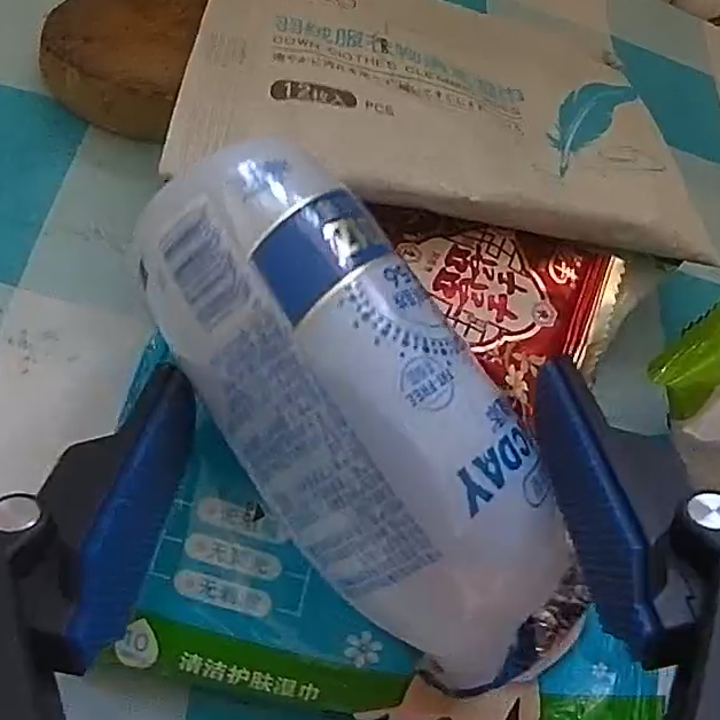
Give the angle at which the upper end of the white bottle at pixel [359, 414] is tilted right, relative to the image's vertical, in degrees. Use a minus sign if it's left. -35
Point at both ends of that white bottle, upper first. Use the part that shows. [195, 164] and [534, 652]
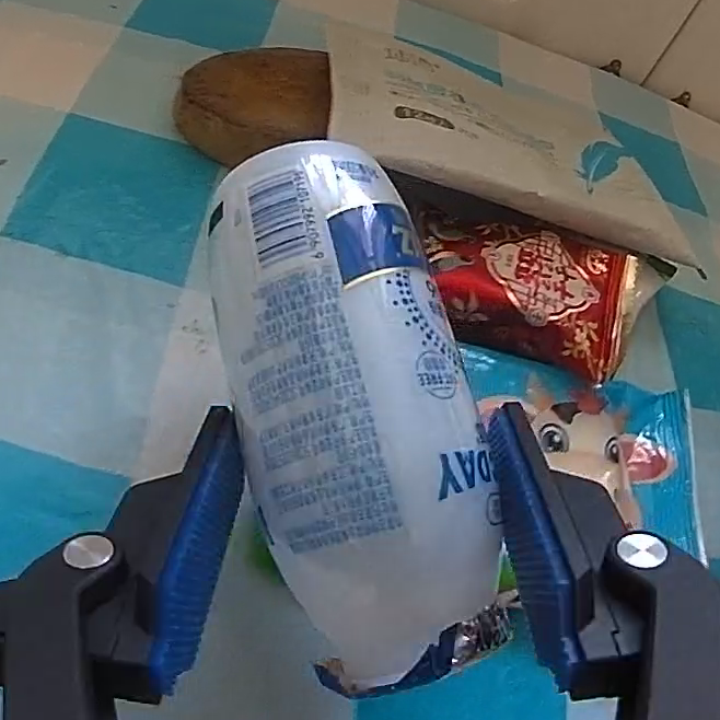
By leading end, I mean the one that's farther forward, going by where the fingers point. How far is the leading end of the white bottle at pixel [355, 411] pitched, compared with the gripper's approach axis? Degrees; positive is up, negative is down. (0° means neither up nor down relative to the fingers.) 50
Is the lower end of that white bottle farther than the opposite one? no
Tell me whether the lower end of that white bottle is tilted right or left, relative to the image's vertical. right
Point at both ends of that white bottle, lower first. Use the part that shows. [431, 672] and [284, 146]
